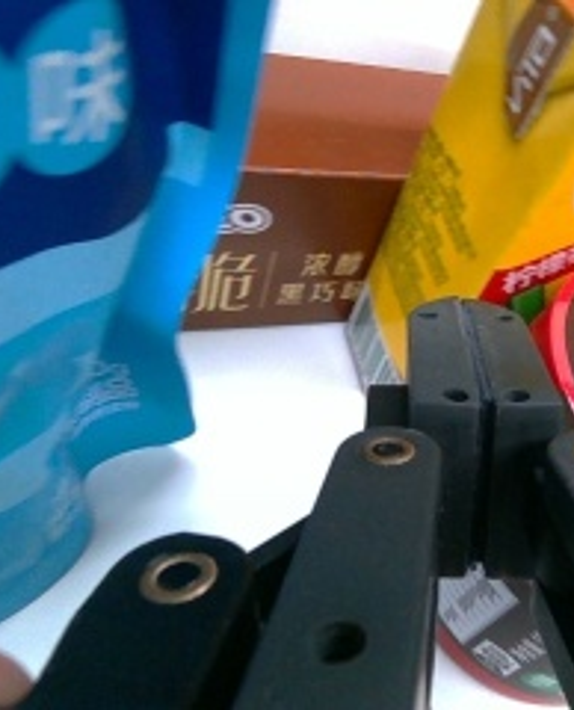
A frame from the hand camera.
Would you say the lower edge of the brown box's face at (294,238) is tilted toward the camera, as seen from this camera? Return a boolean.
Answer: False
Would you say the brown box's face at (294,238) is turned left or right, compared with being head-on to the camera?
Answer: Right
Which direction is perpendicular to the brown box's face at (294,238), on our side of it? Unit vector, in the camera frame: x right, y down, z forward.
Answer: [0.23, 0.78, -0.57]
